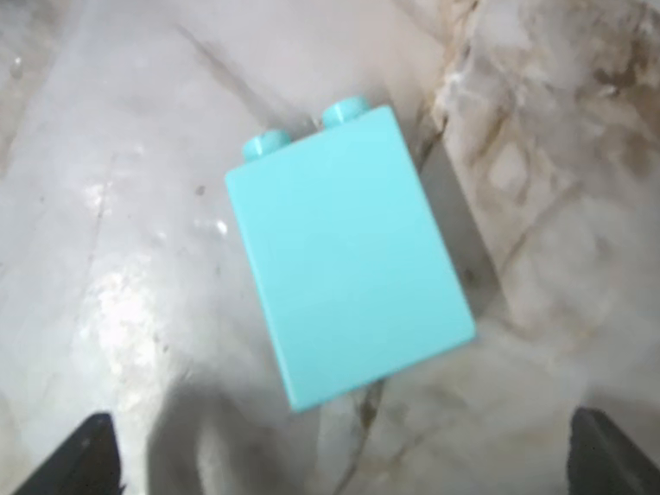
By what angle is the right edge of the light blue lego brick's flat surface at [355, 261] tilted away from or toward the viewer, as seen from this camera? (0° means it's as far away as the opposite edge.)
5° toward the viewer
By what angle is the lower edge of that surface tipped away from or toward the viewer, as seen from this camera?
0°
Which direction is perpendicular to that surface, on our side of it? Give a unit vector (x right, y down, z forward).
[-0.13, -0.03, -0.99]
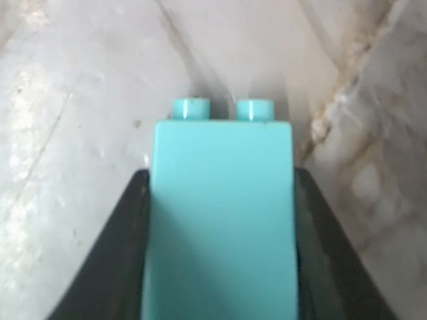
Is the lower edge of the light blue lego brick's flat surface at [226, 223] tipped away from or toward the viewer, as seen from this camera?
away from the viewer
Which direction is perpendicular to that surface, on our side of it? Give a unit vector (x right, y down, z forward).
[-0.02, 0.12, -0.99]
